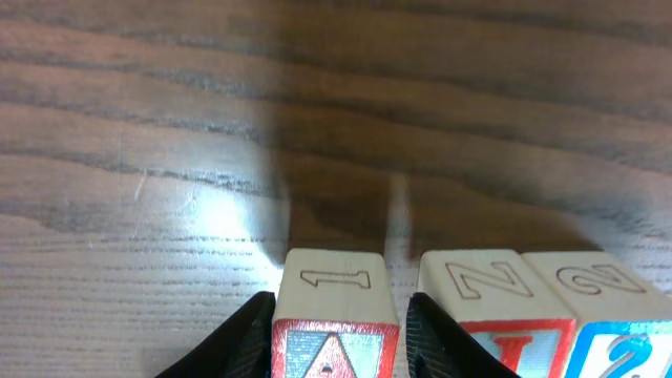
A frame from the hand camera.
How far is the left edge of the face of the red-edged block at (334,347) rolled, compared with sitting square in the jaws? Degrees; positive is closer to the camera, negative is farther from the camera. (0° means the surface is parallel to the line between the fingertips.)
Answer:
1
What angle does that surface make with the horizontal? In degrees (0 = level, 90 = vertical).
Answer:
4 degrees
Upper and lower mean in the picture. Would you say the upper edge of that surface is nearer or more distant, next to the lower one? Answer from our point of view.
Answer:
nearer
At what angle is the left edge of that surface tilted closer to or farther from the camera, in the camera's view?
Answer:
0 degrees
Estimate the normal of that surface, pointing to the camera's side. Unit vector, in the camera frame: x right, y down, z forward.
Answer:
[0.01, 0.30, -0.95]
